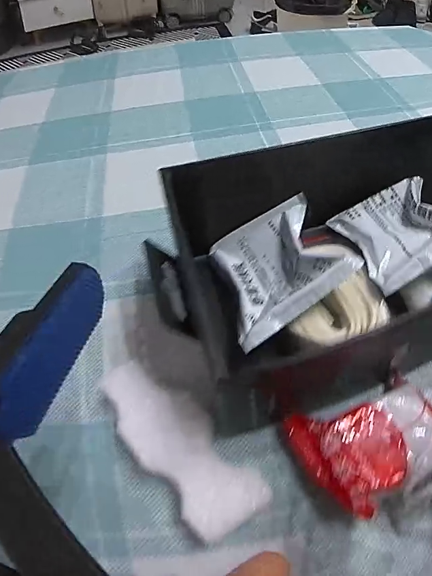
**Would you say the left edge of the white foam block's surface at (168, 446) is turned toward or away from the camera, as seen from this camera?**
away from the camera

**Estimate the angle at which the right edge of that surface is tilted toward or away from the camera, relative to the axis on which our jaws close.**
1° away from the camera

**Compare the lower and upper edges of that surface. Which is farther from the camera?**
the upper edge

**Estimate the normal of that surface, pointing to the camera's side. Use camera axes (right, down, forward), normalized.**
x=-0.09, y=-0.57, z=-0.82

